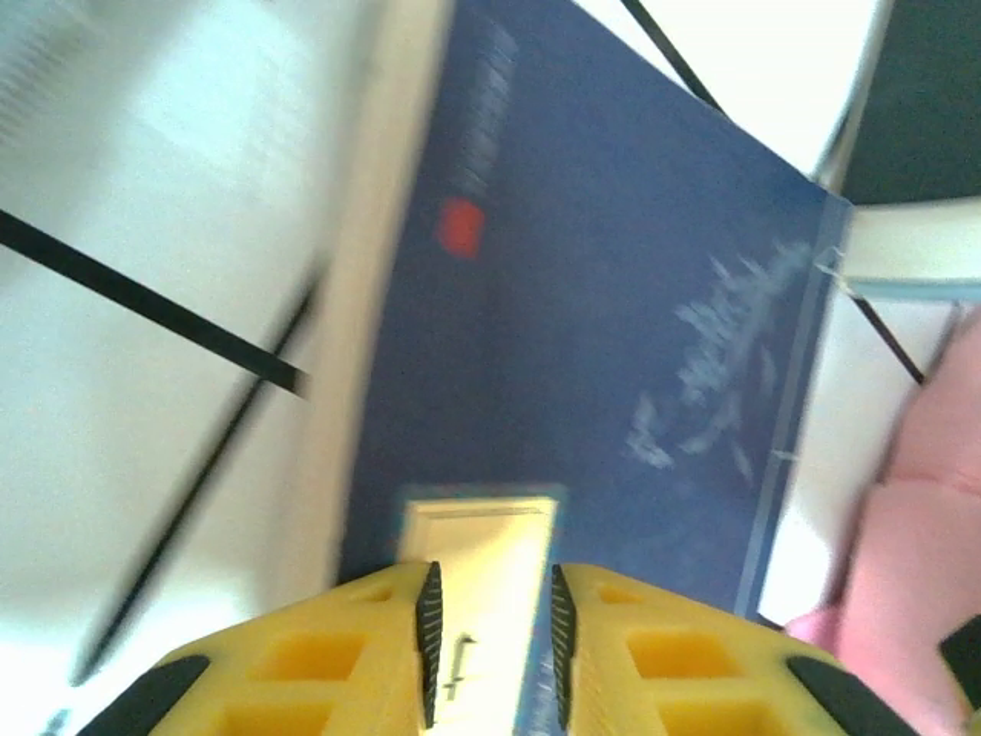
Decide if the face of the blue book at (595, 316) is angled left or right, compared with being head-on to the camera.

right

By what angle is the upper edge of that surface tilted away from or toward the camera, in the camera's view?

toward by 6 degrees

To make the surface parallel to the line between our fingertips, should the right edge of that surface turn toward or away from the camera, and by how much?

turn it toward the camera by 36 degrees

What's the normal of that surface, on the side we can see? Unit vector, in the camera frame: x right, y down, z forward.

(0.58, 0.14, -0.80)

